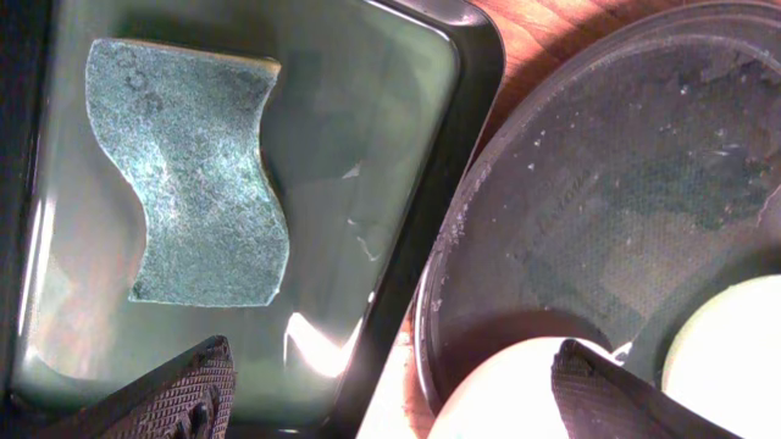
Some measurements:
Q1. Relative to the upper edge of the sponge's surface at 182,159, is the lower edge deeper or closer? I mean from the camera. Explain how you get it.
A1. Normal (right, down, forward): x=0.26, y=0.35, z=-0.90
Result: deeper

